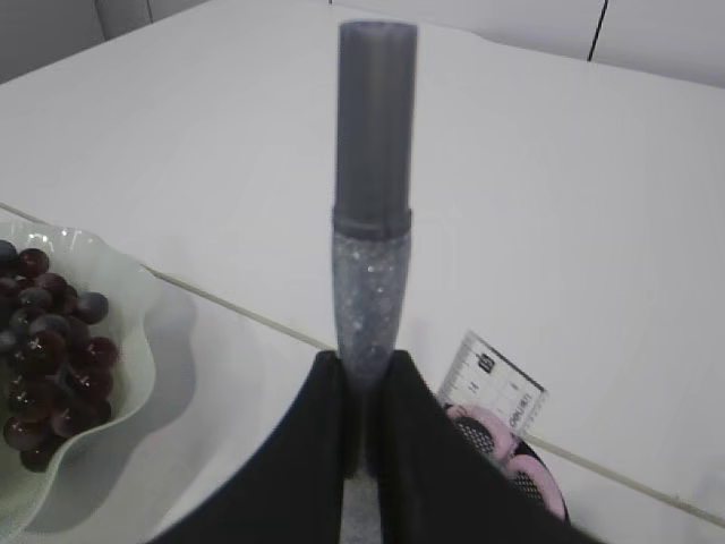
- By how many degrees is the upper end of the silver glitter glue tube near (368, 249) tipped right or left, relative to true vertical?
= 1 deg right
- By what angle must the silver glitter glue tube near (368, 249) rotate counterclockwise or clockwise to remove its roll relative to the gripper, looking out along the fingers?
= turn it 1 deg counterclockwise
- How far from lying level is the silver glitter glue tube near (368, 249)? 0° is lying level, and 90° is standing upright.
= 73 deg
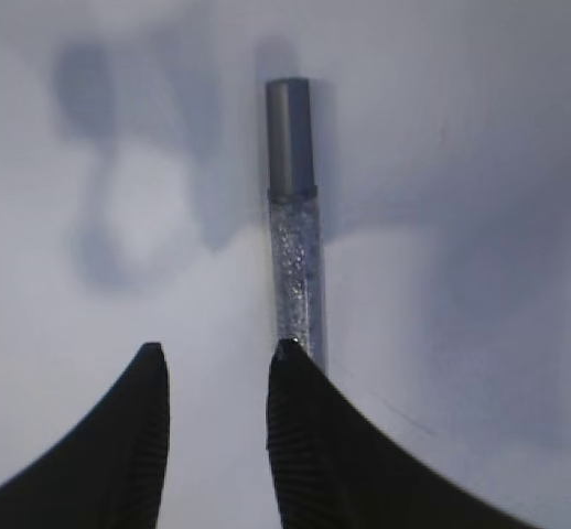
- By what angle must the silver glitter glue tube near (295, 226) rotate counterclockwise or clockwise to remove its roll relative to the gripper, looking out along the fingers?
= turn it 6 deg clockwise
